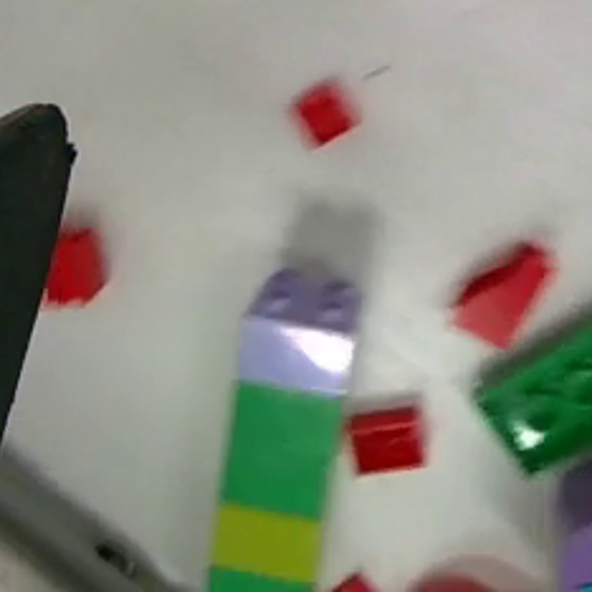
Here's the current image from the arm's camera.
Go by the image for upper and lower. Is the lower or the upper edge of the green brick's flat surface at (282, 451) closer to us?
the upper edge
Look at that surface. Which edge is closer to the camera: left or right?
the right edge
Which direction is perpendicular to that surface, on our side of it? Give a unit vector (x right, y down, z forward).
(-0.18, 0.36, -0.92)
